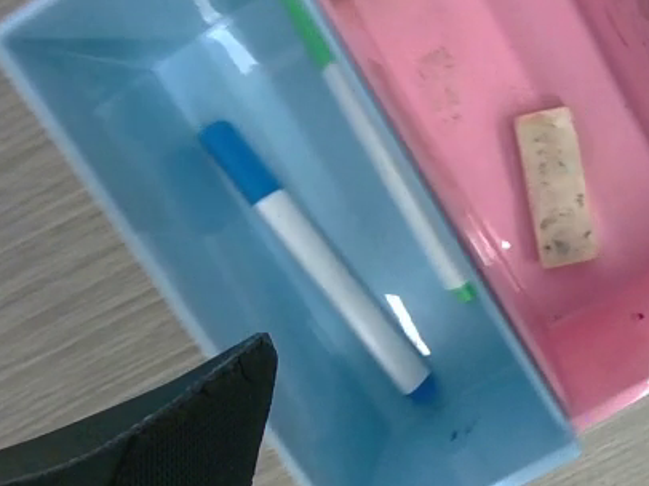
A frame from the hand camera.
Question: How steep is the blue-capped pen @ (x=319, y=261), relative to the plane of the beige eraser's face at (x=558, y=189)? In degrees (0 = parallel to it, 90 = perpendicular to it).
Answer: 2 degrees.

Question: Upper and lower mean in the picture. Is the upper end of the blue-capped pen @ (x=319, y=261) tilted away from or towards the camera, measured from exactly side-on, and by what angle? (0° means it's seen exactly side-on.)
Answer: Towards the camera by 3 degrees.

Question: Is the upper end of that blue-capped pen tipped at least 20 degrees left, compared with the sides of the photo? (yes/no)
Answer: Yes.

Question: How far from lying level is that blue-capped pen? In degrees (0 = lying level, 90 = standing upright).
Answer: 2 degrees.

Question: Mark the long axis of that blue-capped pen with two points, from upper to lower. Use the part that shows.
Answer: (x=208, y=125) and (x=421, y=386)

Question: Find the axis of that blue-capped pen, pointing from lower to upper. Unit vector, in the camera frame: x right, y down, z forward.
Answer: [-0.62, -0.79, -0.03]

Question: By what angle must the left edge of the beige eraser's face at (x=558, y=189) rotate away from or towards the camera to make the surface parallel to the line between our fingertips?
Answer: Turn it towards the camera by 1 degree.

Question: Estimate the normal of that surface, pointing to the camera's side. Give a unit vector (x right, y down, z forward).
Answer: [-0.25, 0.18, -0.95]

